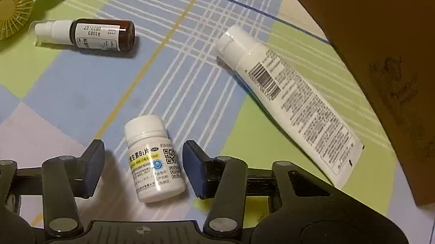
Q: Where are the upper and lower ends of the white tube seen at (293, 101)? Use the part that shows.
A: (223, 33) and (355, 174)
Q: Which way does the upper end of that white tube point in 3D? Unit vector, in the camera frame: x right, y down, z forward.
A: x=-0.71, y=-0.70, z=-0.04
